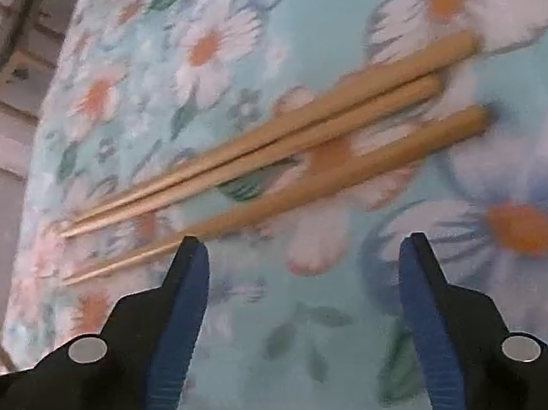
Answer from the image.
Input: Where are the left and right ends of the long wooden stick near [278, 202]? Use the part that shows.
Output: [63, 283] and [491, 113]
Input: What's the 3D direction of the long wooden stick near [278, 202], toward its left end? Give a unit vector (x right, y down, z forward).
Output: [-0.70, 0.28, 0.66]
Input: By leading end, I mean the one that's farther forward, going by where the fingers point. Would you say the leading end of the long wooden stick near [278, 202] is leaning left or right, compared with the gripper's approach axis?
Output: Left
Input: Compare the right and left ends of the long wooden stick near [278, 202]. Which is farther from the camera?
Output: Left
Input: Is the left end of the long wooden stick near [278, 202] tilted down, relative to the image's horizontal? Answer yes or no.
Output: Yes
